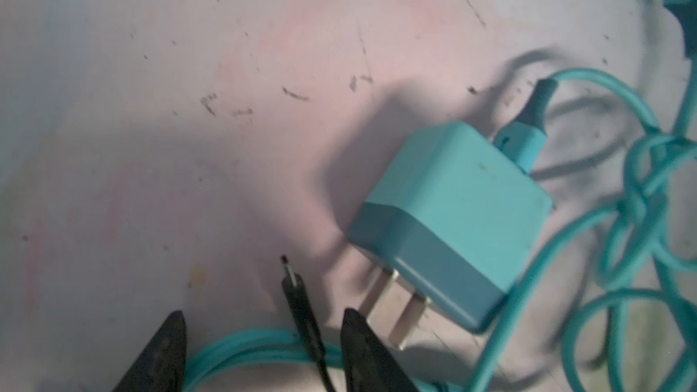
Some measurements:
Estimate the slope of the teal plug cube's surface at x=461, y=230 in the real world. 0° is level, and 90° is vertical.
1°
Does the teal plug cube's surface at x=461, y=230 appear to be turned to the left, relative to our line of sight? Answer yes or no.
no
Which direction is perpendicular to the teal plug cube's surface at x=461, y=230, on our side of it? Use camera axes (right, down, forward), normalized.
[0.37, 0.05, -0.93]
